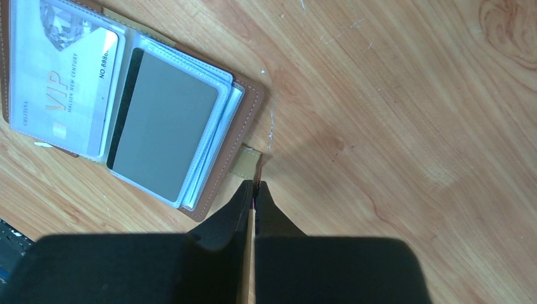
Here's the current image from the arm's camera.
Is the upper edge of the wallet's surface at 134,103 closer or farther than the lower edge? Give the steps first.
Normal (right, down, forward): [-0.12, 0.40, -0.91]
Result: closer
